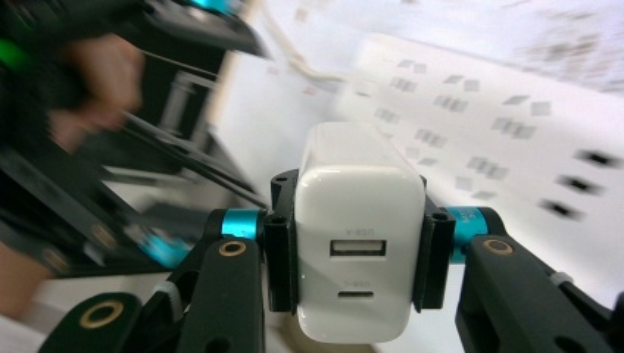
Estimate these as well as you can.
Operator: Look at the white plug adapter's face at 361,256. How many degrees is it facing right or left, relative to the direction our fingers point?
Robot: Left by 2 deg.
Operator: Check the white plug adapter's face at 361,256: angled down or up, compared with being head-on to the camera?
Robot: Down.
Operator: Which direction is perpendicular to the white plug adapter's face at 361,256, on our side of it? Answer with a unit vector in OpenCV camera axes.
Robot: x=-0.02, y=0.30, z=-0.95
